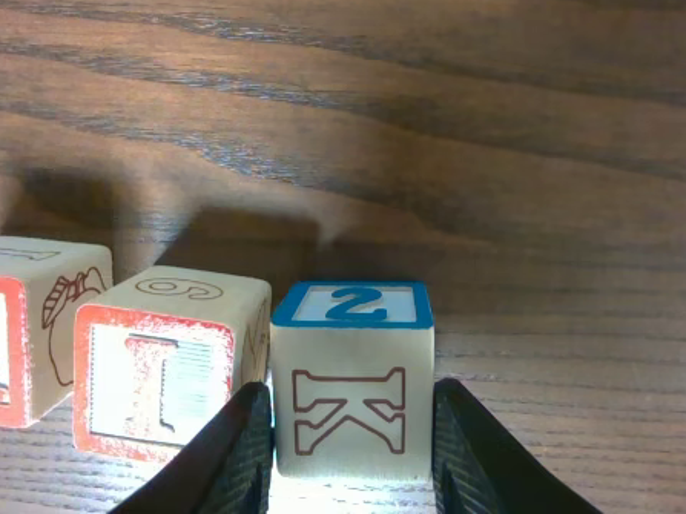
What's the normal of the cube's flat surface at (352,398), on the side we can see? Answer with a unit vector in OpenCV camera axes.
[-0.07, 0.16, -0.98]

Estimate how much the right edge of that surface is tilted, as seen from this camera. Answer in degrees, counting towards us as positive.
3

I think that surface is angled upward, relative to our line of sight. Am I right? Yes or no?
no

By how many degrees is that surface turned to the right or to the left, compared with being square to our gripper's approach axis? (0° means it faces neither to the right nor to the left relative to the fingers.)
to the left by 4 deg

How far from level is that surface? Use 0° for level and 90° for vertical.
3 deg

